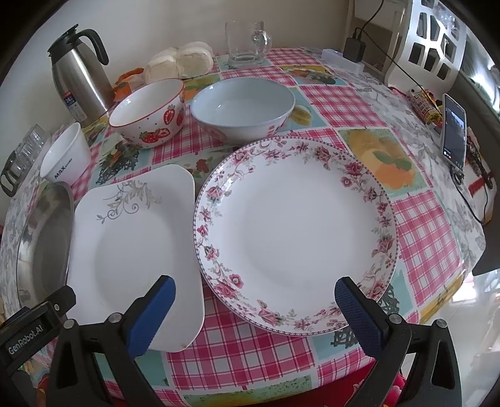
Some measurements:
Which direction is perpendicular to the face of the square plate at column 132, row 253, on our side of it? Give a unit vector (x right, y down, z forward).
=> x=-0.04, y=-0.46, z=-0.89
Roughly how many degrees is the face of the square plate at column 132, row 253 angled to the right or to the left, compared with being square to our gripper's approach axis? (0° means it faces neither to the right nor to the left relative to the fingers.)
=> To the left by 2°
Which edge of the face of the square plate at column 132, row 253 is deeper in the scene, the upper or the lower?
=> The upper edge
